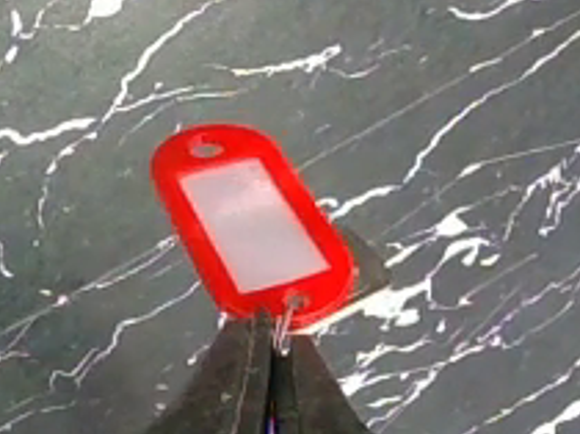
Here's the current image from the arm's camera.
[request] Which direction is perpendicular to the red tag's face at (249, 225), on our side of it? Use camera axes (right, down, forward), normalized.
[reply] [-0.07, -0.69, -0.72]
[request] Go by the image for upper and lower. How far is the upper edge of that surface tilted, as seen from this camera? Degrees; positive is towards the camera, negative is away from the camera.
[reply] -44
